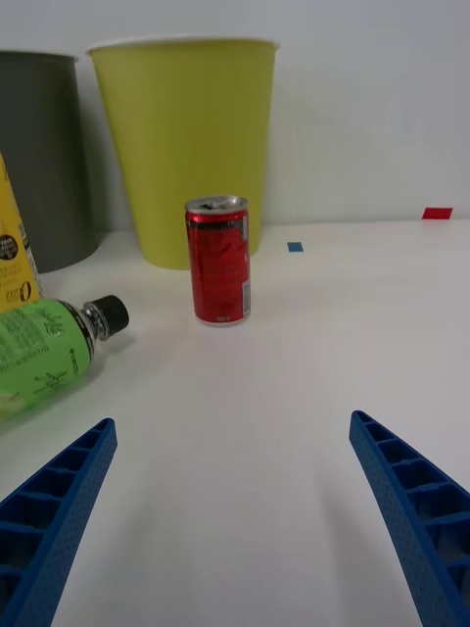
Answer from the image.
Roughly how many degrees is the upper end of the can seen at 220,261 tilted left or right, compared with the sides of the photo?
left by 3 degrees
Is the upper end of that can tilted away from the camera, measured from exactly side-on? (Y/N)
N
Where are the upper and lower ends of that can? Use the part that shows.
217,196 and 224,324
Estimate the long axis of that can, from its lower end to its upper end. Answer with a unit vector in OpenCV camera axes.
x=-0.03, y=-0.86, z=-0.52
